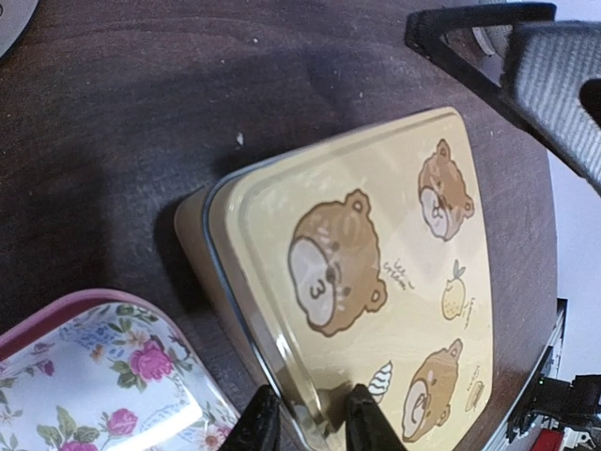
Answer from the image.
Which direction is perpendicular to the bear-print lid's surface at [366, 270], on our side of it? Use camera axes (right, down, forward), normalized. x=0.54, y=0.03, z=-0.84
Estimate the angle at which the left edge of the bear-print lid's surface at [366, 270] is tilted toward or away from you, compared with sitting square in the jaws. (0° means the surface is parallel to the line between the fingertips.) 35 deg toward
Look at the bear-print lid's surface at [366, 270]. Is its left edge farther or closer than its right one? Closer
